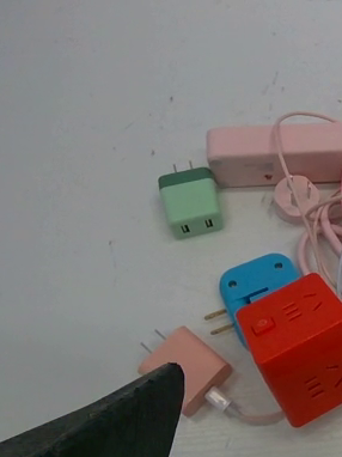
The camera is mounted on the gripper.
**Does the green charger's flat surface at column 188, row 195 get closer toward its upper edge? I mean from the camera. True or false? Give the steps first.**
Normal (right, down, forward): (-0.23, -0.45, -0.86)
Result: false

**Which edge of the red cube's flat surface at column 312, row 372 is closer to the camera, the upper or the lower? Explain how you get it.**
Normal (right, down, forward): (0.07, 0.35, -0.94)
Result: the upper edge

